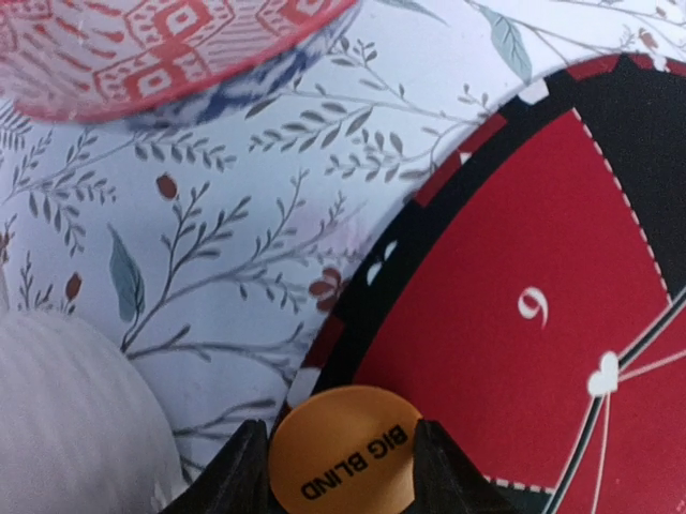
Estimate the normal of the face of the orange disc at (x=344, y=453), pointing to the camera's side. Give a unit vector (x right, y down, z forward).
x=0.04, y=-0.12, z=-0.99

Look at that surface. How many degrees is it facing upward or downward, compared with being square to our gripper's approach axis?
33° upward

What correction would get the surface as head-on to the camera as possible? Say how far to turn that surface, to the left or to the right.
Turn it 3° to the left

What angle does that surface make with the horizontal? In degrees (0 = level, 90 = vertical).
3°

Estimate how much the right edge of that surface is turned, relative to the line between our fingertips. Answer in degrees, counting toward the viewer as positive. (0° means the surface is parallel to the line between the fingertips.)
-2

